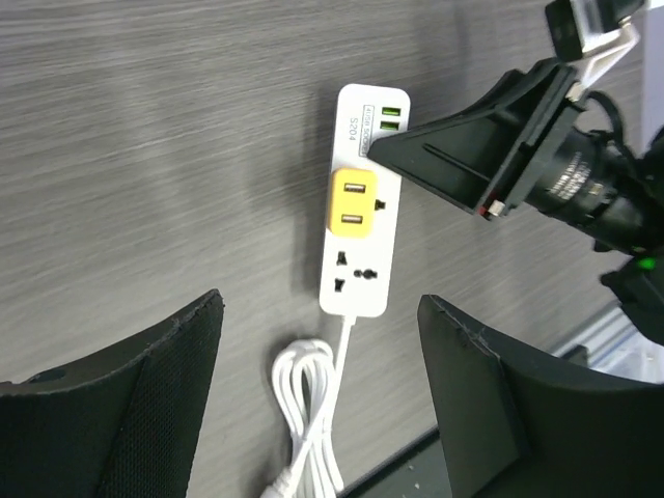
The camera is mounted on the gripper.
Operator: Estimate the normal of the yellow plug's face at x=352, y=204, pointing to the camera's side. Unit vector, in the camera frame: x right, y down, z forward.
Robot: (0.09, 0.18, -0.98)
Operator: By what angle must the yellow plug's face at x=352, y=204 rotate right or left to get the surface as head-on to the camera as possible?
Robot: turn it 8 deg left
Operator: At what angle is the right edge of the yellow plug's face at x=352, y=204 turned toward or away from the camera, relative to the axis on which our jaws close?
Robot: 5 deg away
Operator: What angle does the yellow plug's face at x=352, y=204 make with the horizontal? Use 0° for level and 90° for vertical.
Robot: 24 deg
